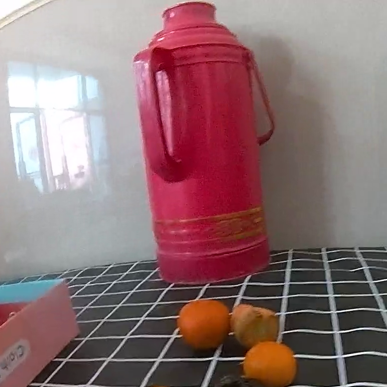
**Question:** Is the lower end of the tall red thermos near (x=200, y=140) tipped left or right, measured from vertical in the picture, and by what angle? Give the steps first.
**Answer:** Ends: lower (x=214, y=282); upper (x=192, y=1)
Result: 5° right

